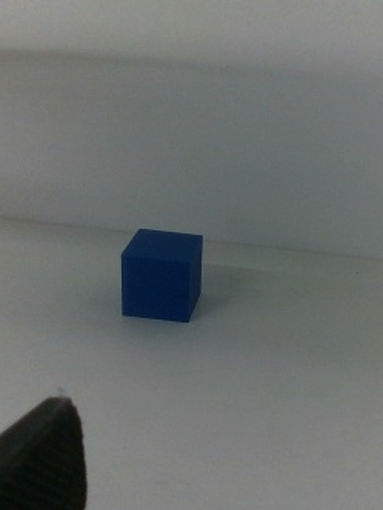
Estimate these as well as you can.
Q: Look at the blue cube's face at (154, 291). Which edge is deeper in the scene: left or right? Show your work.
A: Normal (right, down, forward): [-0.14, 0.45, -0.88]
Result: The left edge
